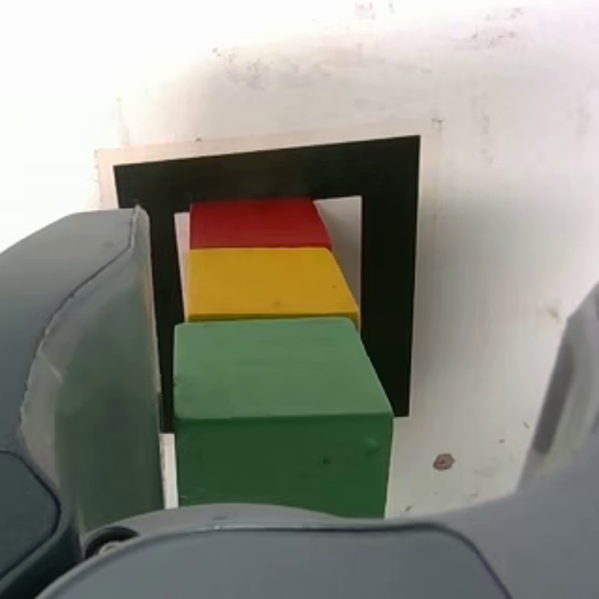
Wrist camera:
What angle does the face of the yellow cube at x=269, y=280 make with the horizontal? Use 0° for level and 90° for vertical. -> 89°.
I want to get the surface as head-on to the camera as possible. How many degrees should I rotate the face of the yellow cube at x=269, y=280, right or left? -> Turn it left by 1°.
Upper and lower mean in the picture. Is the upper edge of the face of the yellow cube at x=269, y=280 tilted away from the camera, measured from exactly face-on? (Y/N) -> Y
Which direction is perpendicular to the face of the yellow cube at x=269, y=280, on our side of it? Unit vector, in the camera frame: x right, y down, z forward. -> (0.02, -0.89, -0.45)
